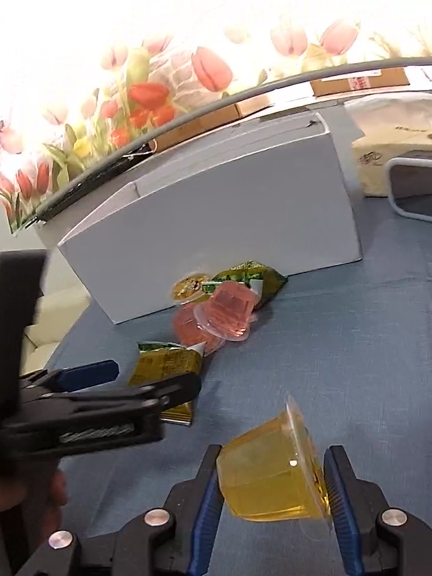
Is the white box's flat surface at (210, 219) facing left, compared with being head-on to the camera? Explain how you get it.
Normal (right, down, forward): (-0.19, 0.57, -0.80)
Result: yes

